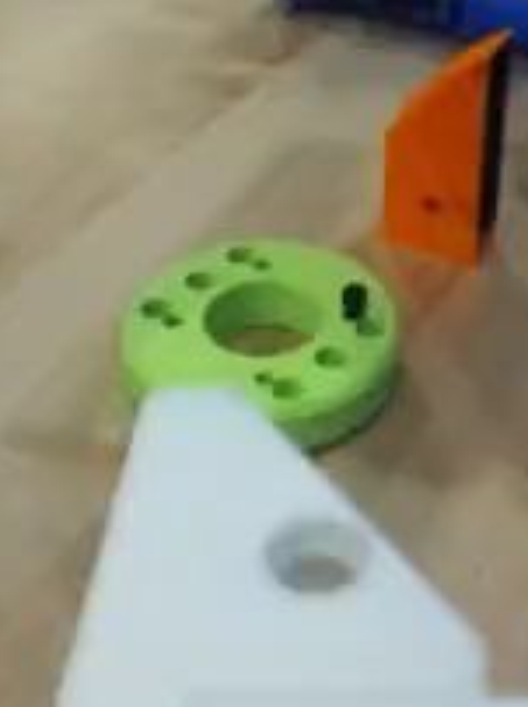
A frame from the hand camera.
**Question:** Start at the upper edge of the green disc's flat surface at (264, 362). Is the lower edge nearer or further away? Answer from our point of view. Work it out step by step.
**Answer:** Normal (right, down, forward): [-0.04, -0.75, -0.66]
Result: Nearer.

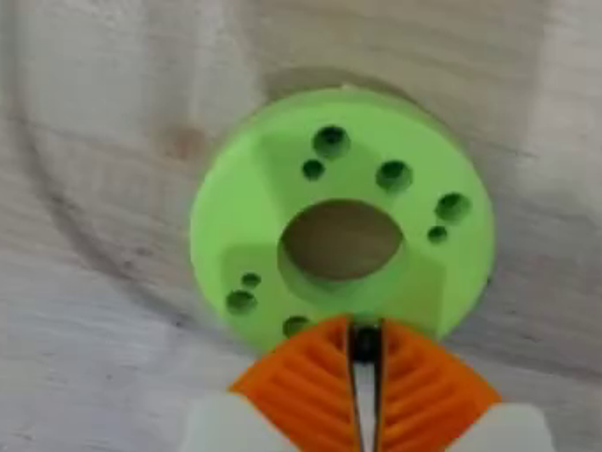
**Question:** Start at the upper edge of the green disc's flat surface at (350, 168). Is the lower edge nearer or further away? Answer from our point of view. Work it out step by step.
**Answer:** Normal (right, down, forward): [-0.05, 0.44, -0.89]
Result: Further away.

